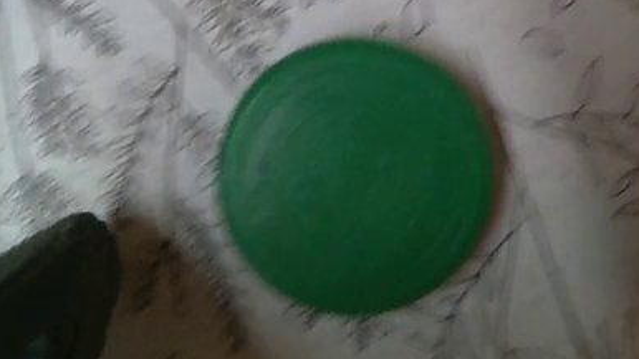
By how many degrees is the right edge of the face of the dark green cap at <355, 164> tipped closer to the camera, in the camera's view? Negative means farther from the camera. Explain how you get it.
Normal (right, down, forward): (-0.07, 0.13, -0.99)
Result: 1

